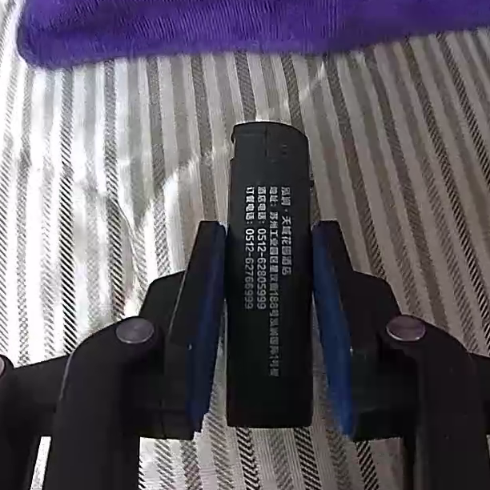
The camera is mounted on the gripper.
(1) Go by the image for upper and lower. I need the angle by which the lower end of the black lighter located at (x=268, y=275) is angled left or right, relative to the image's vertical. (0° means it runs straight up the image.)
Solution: 0°.
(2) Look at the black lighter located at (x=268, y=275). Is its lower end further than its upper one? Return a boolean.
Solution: False
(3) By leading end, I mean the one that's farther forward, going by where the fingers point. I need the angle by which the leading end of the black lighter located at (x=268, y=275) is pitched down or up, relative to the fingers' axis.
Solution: 46° up.
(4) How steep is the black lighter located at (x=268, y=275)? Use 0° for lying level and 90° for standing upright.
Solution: 1°.
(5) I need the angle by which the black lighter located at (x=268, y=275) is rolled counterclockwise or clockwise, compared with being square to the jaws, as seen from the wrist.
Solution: 0°.
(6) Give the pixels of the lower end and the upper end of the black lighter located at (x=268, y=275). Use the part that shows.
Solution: (x=268, y=428) and (x=267, y=121)
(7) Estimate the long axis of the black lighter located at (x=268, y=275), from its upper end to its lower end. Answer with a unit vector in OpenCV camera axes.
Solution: (-0.01, 0.97, -0.22)
